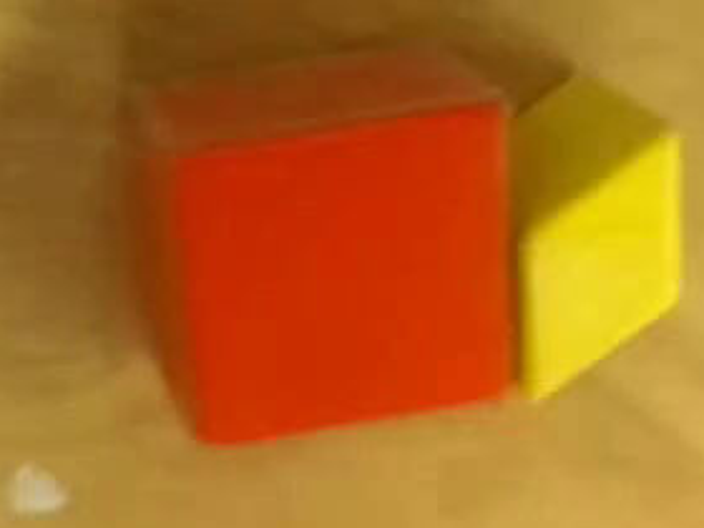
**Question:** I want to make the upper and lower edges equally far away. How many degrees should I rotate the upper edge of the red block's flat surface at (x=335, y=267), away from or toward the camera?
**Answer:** Turn it away from the camera by 20°

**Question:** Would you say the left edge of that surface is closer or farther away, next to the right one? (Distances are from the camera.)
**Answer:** Closer

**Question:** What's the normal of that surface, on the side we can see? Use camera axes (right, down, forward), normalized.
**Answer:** [0.25, 0.32, -0.91]

